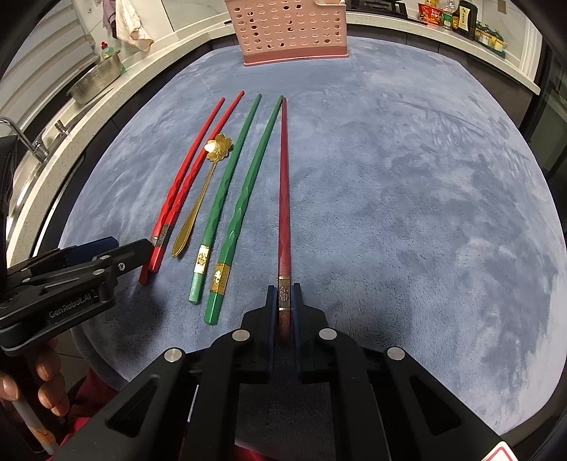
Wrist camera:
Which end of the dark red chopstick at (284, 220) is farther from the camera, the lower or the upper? upper
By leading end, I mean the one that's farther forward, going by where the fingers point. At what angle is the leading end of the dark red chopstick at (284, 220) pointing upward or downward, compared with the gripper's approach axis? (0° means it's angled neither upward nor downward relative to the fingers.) up by 49°
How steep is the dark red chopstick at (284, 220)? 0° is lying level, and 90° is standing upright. 1°
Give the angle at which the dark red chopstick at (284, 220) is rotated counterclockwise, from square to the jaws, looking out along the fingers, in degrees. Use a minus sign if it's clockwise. 0
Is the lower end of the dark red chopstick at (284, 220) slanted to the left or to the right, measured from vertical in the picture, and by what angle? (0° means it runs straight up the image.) 0°
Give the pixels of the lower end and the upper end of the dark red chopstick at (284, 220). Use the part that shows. (284, 343) and (284, 98)
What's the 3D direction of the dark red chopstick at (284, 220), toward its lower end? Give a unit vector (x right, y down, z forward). (0.00, 0.88, -0.47)
